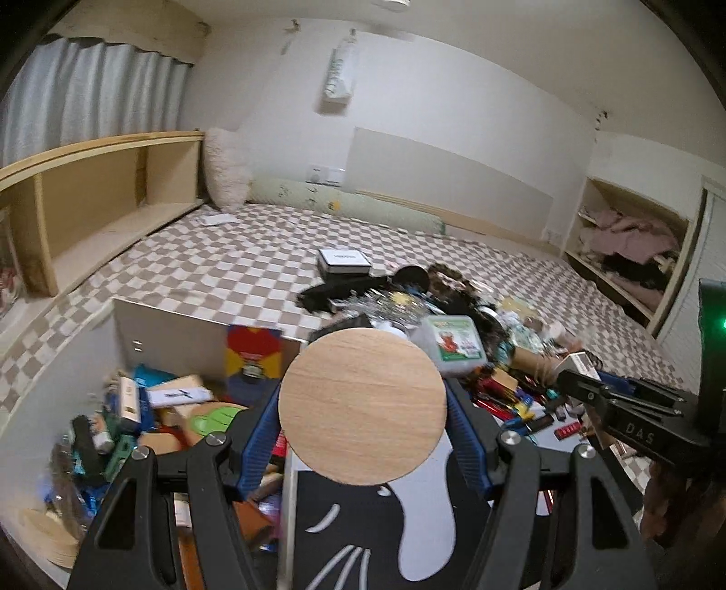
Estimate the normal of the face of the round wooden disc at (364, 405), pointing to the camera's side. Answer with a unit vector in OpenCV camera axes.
[0.05, -0.61, -0.79]
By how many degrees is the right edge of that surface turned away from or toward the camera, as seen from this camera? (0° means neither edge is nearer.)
4 degrees away from the camera
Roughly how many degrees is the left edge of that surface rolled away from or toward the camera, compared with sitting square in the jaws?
2 degrees toward the camera
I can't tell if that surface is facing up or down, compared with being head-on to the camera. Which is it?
Up
